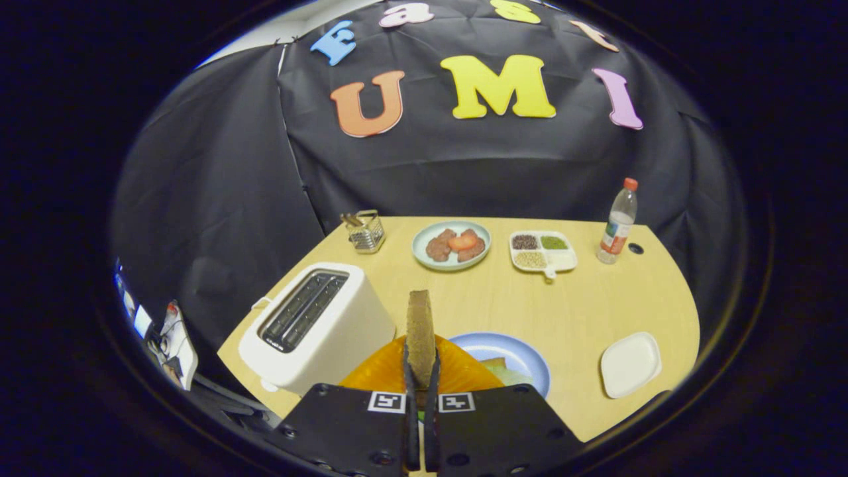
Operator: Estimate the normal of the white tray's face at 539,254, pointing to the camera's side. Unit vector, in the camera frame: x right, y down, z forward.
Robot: (-0.17, -0.80, -0.57)
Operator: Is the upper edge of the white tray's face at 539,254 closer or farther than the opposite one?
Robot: Farther
